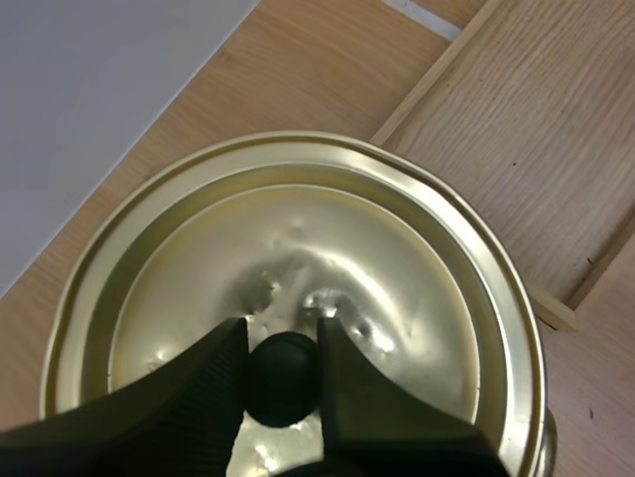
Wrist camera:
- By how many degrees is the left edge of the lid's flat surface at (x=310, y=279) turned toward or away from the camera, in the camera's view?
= away from the camera by 2°
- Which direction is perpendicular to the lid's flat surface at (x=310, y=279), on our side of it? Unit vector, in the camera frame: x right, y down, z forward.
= [-0.02, -0.09, -1.00]
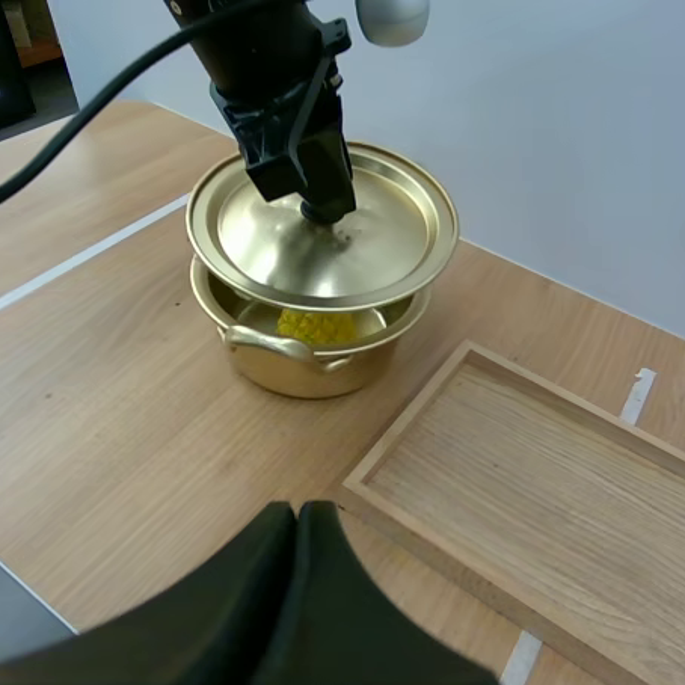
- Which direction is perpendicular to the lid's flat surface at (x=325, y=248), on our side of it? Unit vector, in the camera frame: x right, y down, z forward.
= [0.12, -0.56, -0.82]
